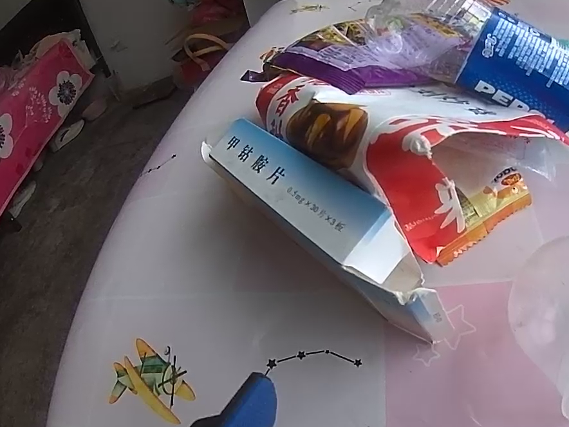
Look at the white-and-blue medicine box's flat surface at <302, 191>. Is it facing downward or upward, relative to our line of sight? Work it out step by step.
Normal (right, down, forward): [-0.55, -0.44, -0.71]
Result: Up
